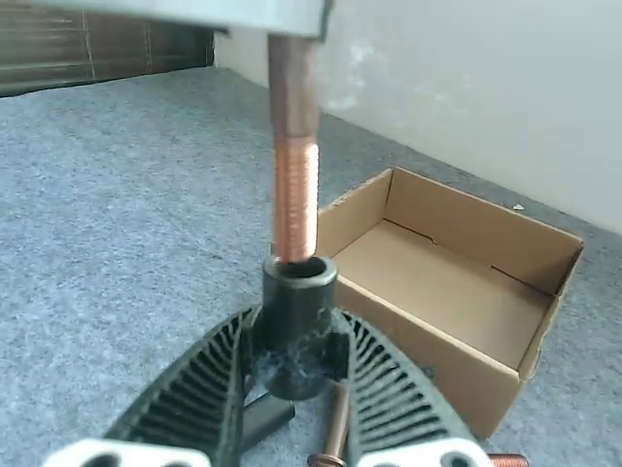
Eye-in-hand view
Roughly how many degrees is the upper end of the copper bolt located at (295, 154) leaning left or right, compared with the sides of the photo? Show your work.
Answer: Ends: upper (295, 36); lower (295, 262)
Result: 0°.
